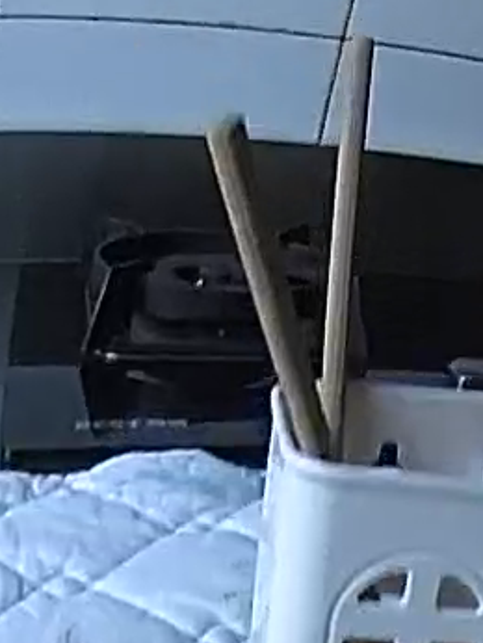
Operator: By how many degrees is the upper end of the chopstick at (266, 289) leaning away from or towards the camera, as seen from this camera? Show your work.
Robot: Ends: upper (218, 118); lower (318, 461)
Axis, lower to upper (right, down, forward): x=-0.28, y=-0.81, z=-0.51
Result: 30° towards the camera.
